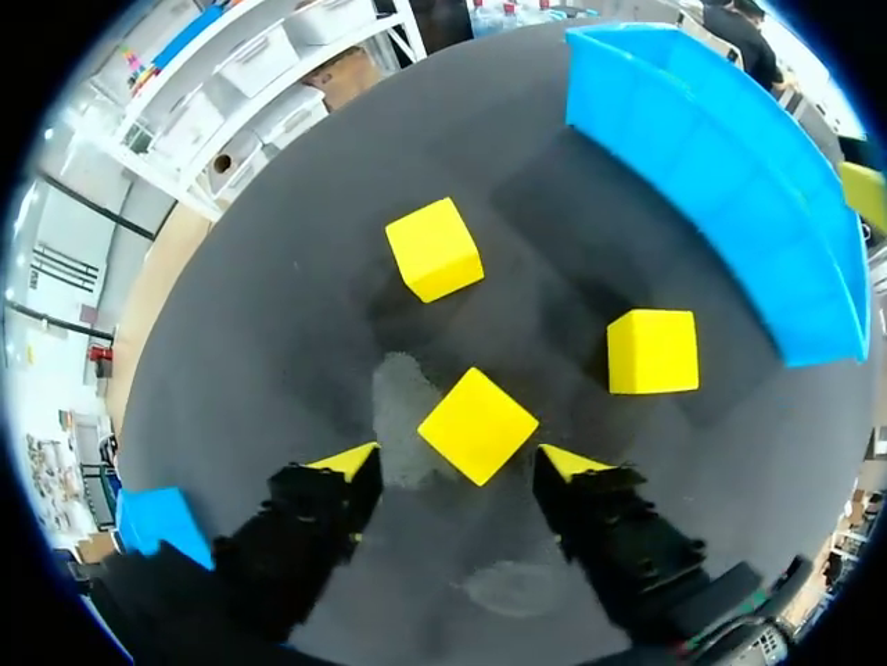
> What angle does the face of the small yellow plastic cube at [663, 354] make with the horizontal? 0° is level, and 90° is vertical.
1°
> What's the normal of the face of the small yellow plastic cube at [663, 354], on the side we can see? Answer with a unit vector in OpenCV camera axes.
[-0.21, -0.18, -0.96]
